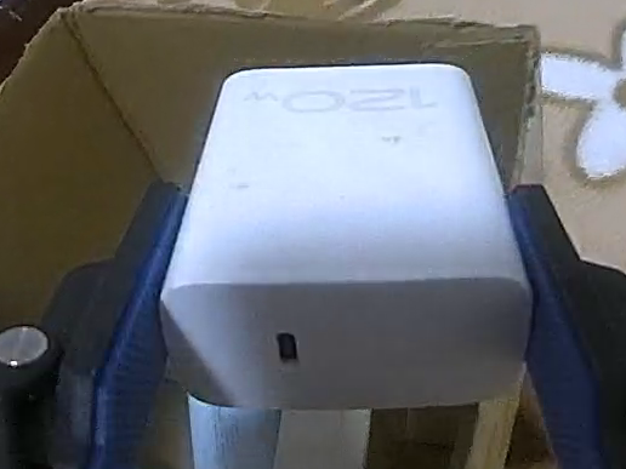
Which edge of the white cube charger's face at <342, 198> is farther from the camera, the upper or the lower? upper
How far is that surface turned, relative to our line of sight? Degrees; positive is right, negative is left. -2
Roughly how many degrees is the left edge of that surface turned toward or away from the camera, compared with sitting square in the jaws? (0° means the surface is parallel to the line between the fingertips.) away by 2°
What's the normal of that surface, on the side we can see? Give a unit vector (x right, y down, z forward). (-0.05, -0.72, -0.69)
